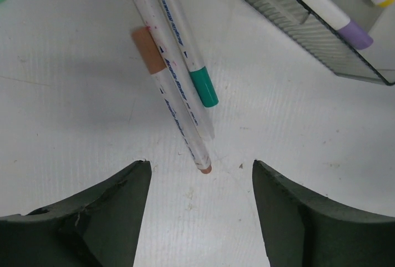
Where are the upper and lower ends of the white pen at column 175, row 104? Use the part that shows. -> column 138, row 29 and column 209, row 172
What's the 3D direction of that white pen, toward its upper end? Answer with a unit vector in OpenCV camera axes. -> (-0.41, -0.84, -0.36)
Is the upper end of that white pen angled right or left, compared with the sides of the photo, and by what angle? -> Left by 26 degrees.
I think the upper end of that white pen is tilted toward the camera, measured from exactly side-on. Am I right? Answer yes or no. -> Yes.
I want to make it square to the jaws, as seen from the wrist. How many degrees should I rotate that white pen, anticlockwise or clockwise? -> Turn it clockwise by 26 degrees.
